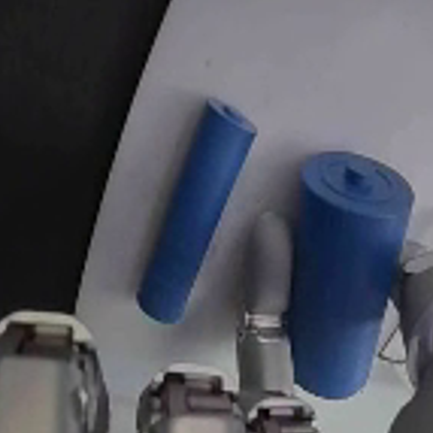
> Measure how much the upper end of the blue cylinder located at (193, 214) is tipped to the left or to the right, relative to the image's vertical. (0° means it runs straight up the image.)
21 degrees right.
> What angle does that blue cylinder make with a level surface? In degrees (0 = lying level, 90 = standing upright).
1 degree.
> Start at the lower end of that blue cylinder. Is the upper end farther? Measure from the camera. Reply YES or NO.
NO
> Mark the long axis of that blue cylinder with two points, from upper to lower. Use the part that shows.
(236, 110) and (156, 319)
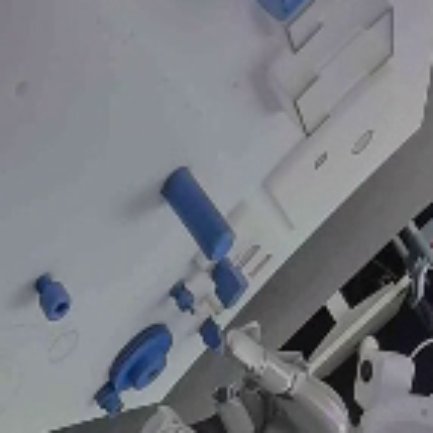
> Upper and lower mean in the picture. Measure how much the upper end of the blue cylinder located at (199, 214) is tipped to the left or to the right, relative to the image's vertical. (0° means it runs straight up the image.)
36 degrees left.
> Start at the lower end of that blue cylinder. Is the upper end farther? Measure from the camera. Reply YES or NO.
YES
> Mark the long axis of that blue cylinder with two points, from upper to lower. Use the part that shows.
(171, 176) and (225, 252)
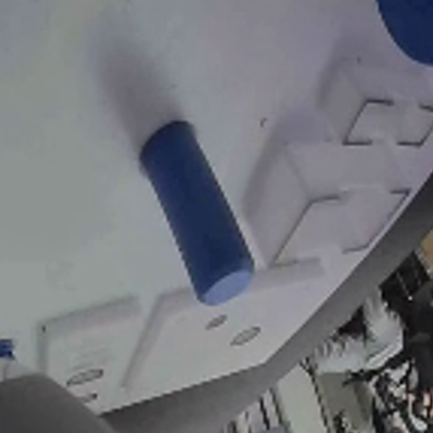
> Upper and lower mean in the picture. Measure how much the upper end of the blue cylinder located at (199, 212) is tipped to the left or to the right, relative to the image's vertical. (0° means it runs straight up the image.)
24 degrees left.
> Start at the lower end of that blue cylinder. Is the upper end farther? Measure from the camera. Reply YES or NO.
YES
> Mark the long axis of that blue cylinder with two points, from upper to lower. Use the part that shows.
(159, 130) and (233, 297)
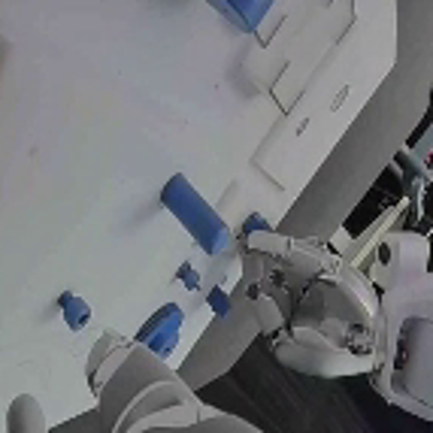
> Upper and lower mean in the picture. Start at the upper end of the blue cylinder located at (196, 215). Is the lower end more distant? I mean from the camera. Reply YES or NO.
NO
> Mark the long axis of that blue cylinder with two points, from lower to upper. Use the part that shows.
(225, 247) and (166, 183)
